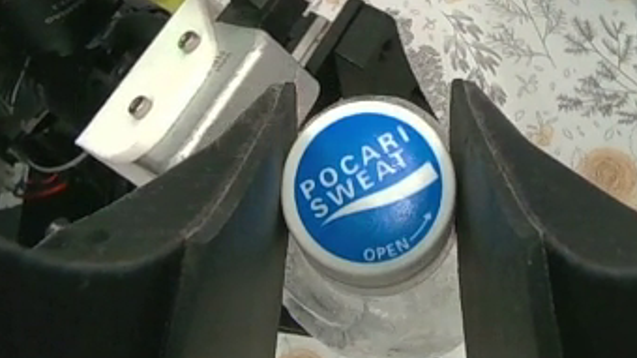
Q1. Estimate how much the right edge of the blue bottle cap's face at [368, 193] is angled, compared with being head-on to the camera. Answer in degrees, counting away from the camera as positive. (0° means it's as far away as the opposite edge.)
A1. -2

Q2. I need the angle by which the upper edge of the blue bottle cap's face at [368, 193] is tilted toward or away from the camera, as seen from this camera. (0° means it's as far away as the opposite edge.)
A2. 15 degrees away from the camera.

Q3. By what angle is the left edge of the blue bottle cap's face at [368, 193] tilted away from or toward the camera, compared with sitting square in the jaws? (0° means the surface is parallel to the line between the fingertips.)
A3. 1 degree away from the camera.

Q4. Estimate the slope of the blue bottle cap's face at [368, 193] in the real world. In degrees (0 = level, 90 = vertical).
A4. 13 degrees.

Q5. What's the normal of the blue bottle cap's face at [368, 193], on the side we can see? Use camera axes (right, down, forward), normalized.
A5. [-0.10, -0.28, -0.95]

